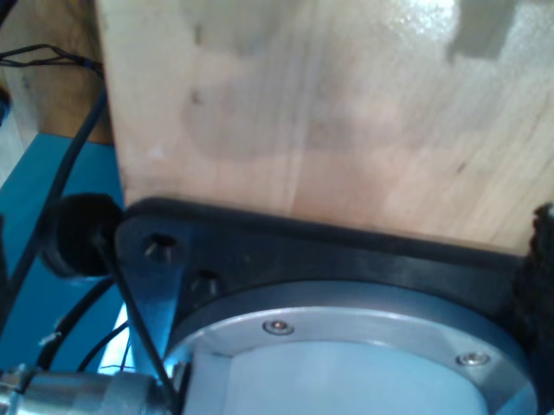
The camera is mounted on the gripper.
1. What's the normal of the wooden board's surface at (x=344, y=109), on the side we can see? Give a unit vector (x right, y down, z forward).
(-0.10, 0.71, -0.70)
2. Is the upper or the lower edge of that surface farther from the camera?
The lower edge
